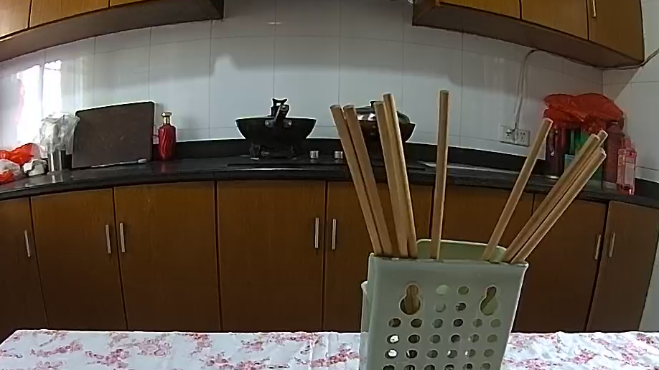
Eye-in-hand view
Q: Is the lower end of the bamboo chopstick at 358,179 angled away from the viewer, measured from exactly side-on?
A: yes
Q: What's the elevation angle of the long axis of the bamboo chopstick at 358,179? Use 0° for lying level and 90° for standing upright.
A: 61 deg
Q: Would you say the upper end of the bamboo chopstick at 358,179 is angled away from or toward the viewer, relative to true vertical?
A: toward the viewer
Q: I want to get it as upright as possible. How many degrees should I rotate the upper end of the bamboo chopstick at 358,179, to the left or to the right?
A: turn it to the right by 18 deg
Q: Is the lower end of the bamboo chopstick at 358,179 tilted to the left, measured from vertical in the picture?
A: no
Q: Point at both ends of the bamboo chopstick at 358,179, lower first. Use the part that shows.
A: 378,255 and 335,104
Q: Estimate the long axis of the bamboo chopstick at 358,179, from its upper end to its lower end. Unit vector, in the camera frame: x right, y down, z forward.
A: (0.27, 0.85, 0.45)
